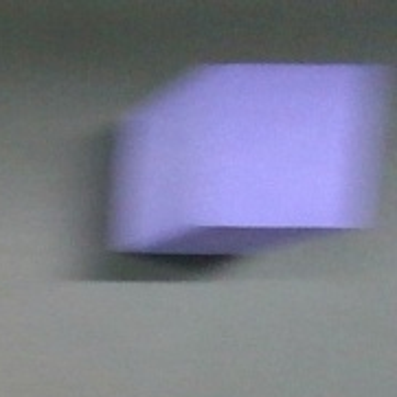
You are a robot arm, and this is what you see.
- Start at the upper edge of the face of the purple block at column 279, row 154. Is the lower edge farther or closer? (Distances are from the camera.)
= closer
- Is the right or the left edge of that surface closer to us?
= left
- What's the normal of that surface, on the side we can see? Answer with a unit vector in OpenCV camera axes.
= x=0.51, y=-0.21, z=-0.83
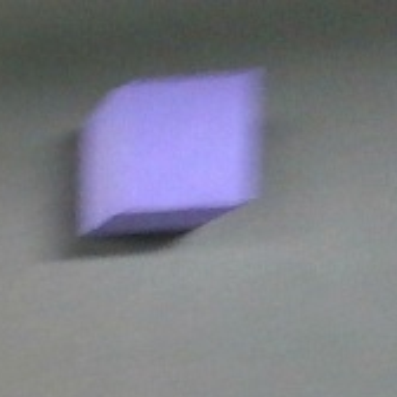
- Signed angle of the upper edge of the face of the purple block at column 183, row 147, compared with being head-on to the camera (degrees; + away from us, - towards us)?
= 16
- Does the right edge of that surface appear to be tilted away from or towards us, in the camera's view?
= away
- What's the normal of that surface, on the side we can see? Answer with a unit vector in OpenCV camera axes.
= x=0.35, y=-0.21, z=-0.91
